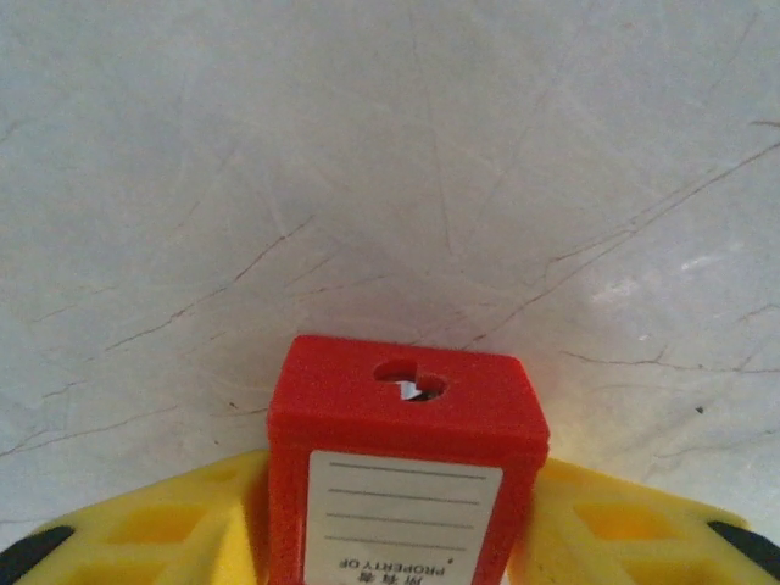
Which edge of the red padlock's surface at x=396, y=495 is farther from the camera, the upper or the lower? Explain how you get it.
Normal (right, down, forward): [0.00, 0.42, -0.91]
Result: Lower

